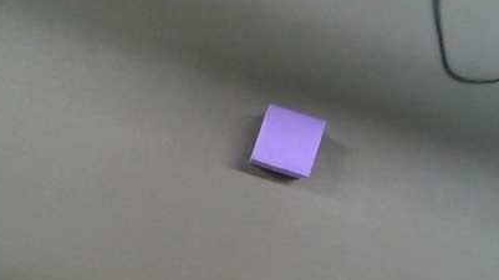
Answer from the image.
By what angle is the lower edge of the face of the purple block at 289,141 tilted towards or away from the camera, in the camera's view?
towards the camera by 7 degrees
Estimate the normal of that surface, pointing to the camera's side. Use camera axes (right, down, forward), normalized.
(0.03, -0.13, -0.99)
